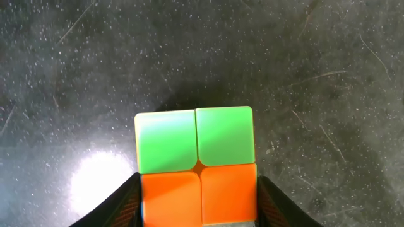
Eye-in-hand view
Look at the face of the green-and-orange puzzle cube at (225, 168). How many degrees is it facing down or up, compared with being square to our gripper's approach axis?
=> 33 deg up.
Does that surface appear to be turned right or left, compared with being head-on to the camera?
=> Right.
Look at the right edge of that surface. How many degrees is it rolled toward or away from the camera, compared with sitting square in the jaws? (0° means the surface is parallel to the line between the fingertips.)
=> 5 deg away.
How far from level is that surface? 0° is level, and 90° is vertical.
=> 4 deg.
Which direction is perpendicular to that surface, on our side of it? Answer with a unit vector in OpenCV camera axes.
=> [0.09, -0.09, -0.99]
